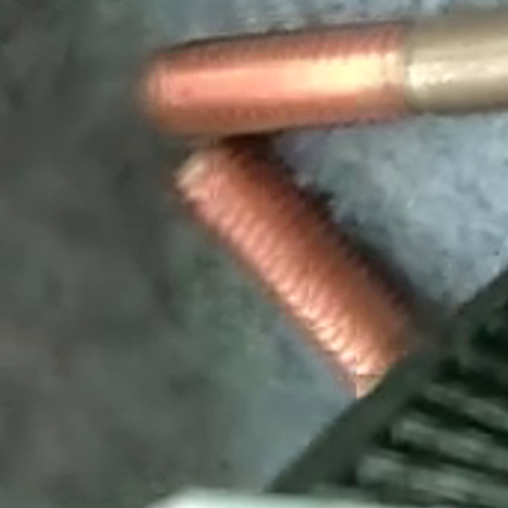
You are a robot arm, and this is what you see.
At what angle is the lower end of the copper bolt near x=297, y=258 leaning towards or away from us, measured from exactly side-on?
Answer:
3 degrees towards.
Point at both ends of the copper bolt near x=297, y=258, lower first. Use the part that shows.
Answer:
x=394, y=366 and x=198, y=149
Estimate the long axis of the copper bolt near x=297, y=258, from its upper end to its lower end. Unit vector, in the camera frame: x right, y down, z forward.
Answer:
(0.65, 0.76, -0.08)
